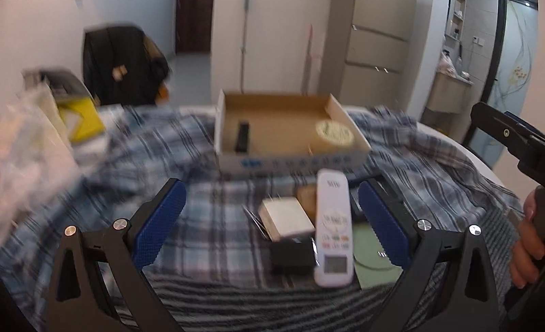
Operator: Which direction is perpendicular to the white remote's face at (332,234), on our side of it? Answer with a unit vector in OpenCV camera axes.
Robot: [0.11, -0.62, -0.78]
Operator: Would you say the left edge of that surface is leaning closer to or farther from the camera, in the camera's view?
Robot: closer
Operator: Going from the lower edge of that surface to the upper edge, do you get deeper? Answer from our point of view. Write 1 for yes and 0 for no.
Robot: 1
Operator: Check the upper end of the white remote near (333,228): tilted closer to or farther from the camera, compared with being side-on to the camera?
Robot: farther
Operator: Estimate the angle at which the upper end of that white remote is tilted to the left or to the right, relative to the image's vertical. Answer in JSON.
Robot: {"direction": "left", "degrees": 2}
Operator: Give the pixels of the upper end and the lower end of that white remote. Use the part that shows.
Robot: (330,168) and (333,287)
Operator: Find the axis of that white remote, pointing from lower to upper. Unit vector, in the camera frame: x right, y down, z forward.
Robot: [0.12, -0.77, 0.63]
